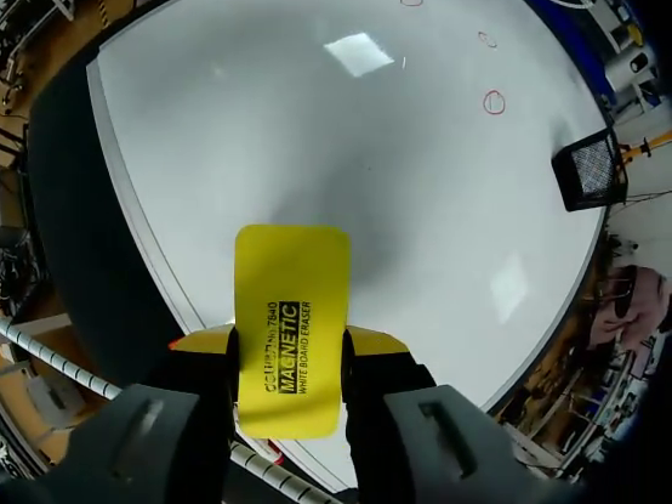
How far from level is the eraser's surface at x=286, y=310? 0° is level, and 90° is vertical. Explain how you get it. Normal (right, down, forward): [0.21, -0.07, -0.98]
Up: [0.17, 0.02, -0.98]
Result: 5°
